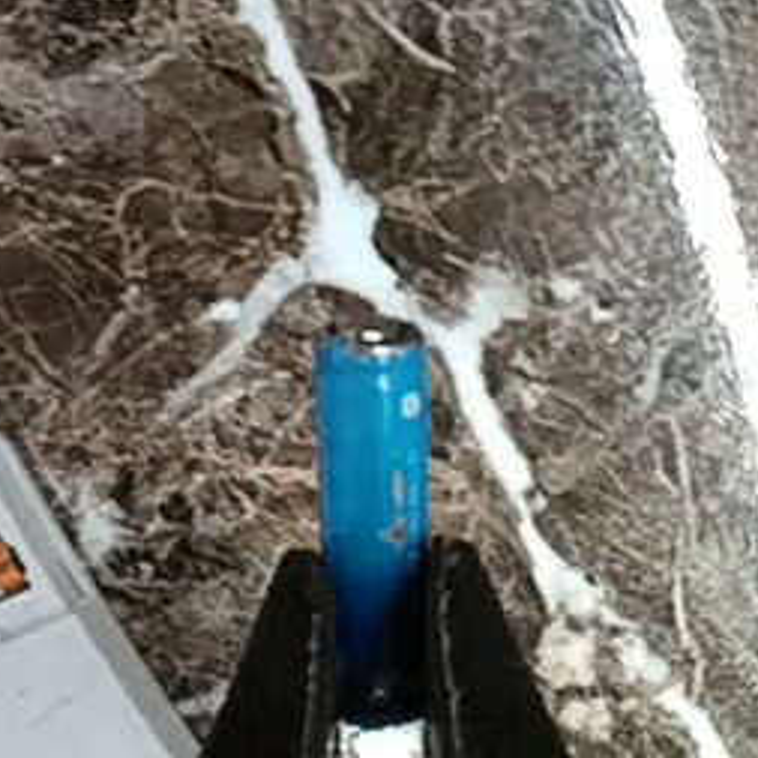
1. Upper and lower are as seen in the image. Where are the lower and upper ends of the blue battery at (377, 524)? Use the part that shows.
(383, 723) and (371, 324)
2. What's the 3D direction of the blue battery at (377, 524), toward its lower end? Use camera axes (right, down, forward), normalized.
[0.03, 0.93, 0.36]
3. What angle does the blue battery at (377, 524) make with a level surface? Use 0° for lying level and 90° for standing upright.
13°
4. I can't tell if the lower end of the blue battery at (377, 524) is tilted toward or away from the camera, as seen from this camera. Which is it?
away
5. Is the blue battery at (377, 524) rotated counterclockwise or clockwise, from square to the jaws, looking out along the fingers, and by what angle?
1° counterclockwise
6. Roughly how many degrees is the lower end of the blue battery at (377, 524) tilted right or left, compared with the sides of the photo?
2° right
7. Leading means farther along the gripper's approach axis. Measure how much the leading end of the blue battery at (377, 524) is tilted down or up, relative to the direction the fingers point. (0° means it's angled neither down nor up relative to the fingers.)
68° up
